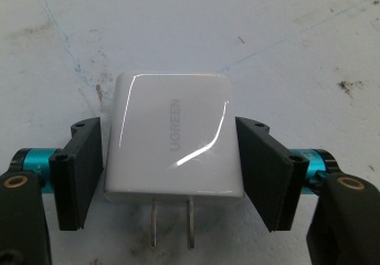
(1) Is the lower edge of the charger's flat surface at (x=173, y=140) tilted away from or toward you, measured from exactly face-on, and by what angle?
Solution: 21° toward
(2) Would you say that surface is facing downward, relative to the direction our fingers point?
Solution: No
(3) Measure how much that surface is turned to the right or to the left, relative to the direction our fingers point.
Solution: 0°
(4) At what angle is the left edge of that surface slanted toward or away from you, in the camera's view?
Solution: 7° toward
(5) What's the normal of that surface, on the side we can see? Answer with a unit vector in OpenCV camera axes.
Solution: [0.17, -0.38, -0.91]
